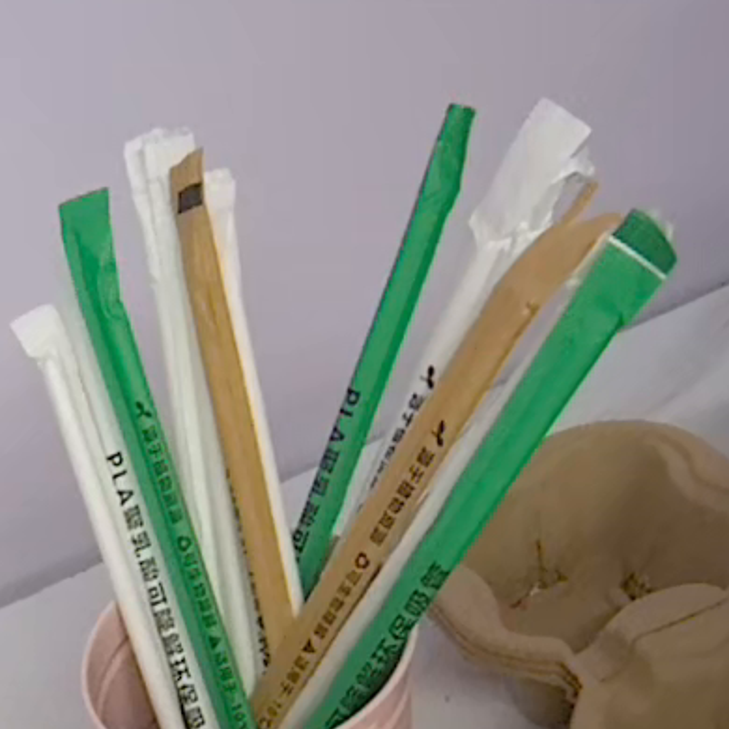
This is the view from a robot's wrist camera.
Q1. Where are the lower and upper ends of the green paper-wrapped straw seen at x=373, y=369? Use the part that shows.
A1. x=290, y=593 and x=470, y=107

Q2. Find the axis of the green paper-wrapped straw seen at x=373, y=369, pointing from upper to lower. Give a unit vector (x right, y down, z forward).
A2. (-0.32, 0.93, 0.20)

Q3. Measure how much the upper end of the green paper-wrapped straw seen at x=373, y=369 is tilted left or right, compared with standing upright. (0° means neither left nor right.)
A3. right by 27°

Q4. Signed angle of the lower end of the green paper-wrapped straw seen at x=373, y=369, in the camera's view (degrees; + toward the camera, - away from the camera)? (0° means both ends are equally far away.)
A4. -12

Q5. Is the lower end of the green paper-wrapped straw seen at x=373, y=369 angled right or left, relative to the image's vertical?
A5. left

